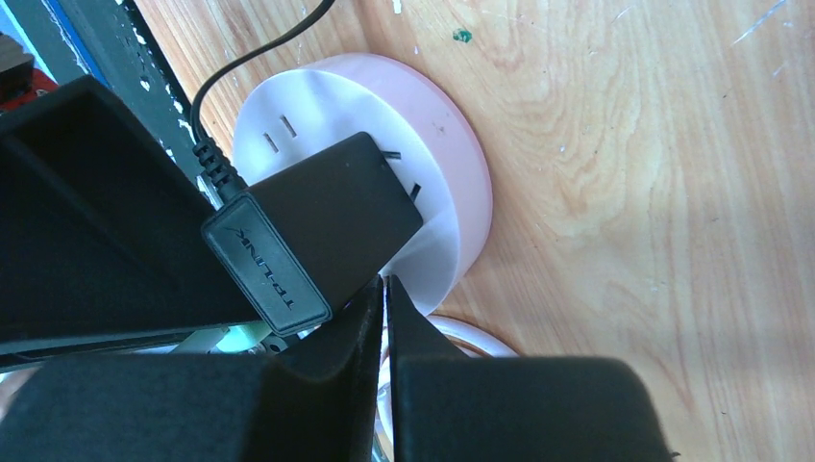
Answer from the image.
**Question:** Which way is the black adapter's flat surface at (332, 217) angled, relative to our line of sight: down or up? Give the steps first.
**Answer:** Normal (right, down, forward): (0.68, -0.34, -0.65)
Result: Up.

